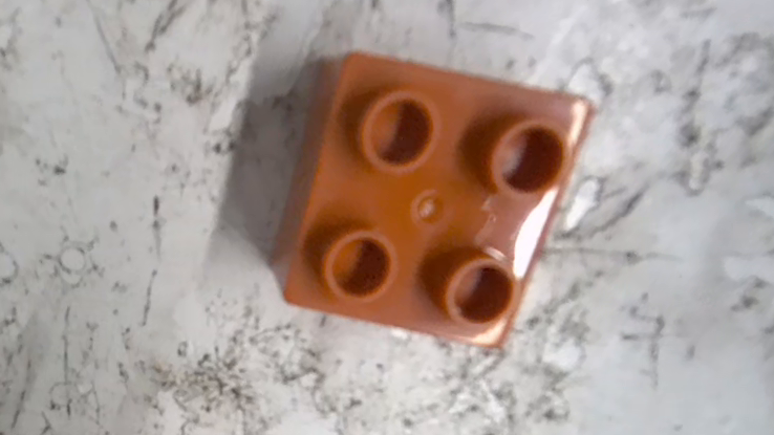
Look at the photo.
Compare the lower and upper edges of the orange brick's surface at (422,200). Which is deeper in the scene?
lower
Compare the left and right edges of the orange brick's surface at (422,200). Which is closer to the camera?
left
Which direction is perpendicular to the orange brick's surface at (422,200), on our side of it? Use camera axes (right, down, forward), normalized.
x=0.27, y=0.20, z=-0.94
